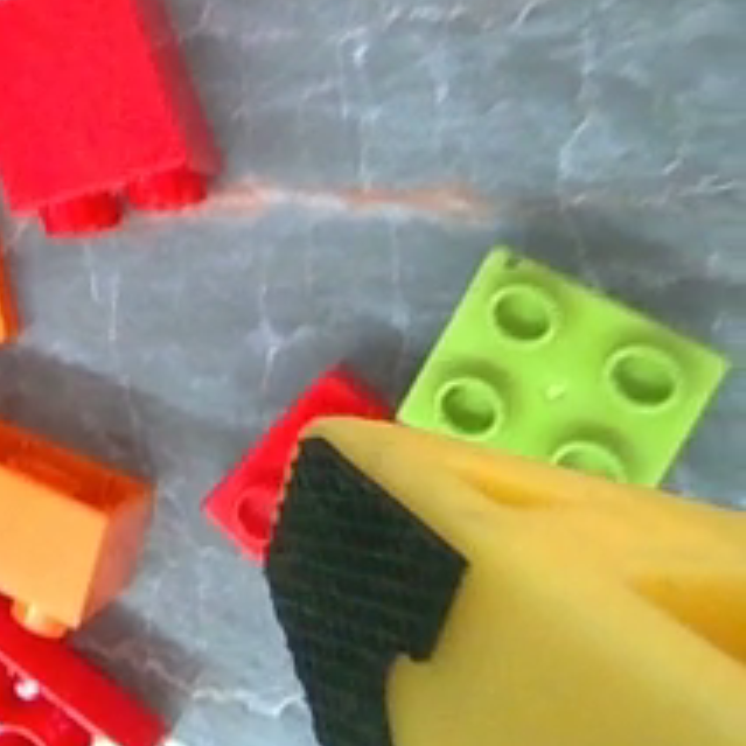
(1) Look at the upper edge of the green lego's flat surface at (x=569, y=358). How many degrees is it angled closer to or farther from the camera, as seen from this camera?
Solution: closer to the camera by 3°
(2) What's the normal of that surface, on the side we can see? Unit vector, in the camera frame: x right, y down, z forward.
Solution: [-0.11, 0.07, -0.99]
